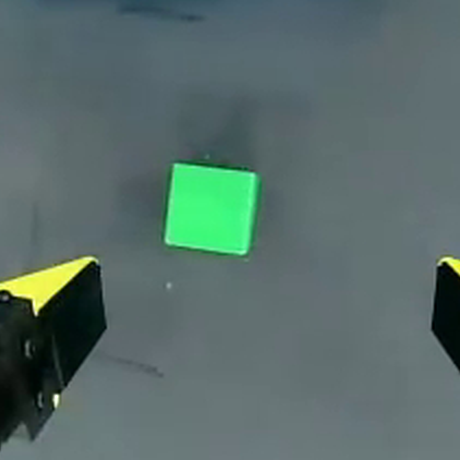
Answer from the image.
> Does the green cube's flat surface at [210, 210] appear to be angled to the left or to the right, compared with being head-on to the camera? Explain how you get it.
Normal (right, down, forward): [-0.12, 0.06, -0.99]
Result: left
